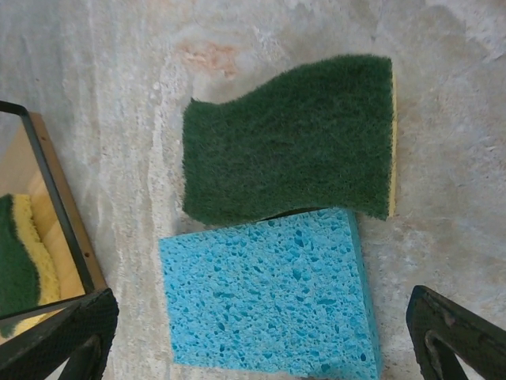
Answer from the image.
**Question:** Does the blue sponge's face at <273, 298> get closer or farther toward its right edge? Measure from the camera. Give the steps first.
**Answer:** Normal (right, down, forward): x=-0.52, y=-0.02, z=-0.85
Result: closer

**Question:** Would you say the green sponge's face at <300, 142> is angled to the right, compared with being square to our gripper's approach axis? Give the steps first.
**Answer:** Normal (right, down, forward): x=-0.51, y=-0.01, z=-0.86
Fingers: x=0.02, y=-0.44, z=0.90
Result: no

